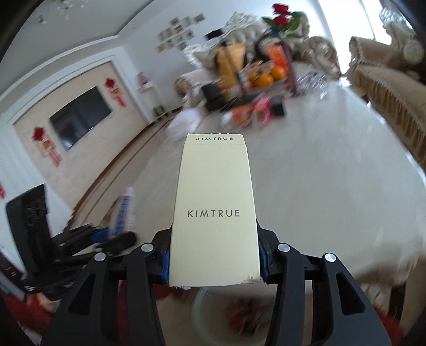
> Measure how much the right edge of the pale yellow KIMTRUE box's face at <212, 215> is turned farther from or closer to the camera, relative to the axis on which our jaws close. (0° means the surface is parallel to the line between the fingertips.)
2 degrees closer
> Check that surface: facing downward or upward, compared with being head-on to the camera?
Up
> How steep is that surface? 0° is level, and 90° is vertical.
26 degrees
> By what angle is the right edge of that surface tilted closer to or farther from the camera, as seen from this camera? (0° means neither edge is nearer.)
2 degrees closer
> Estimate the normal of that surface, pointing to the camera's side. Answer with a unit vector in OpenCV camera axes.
(-0.04, -0.60, -0.80)
